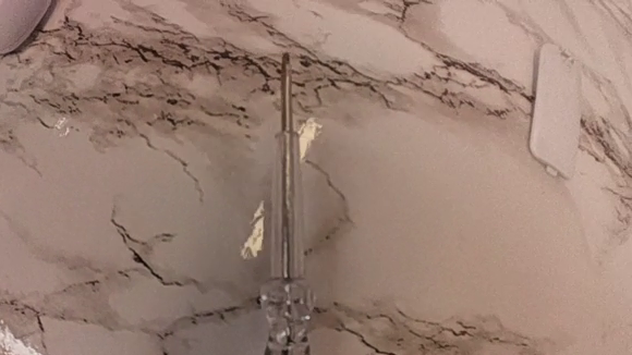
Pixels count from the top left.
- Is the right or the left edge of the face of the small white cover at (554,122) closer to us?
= Left
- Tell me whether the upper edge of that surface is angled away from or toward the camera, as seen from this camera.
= Away
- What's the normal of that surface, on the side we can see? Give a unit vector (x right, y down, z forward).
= (0.16, -0.24, -0.96)
